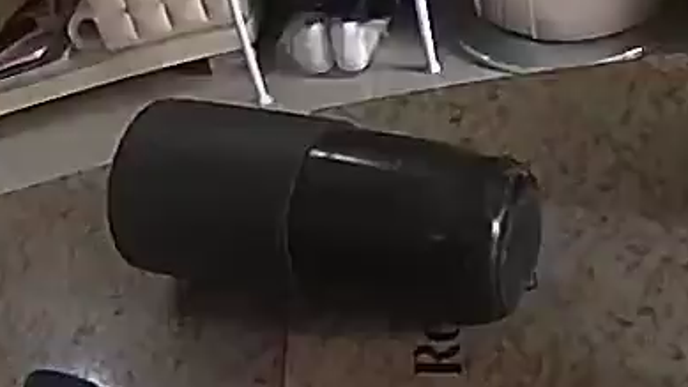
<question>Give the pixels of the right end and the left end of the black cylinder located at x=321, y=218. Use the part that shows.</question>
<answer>x=537, y=263 and x=107, y=179</answer>
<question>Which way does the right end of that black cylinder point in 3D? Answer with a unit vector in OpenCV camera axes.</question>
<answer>[0.91, 0.19, -0.37]</answer>
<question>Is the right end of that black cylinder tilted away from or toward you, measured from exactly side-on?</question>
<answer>Toward.</answer>
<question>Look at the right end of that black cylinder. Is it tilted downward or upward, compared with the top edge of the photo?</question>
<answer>Down.</answer>
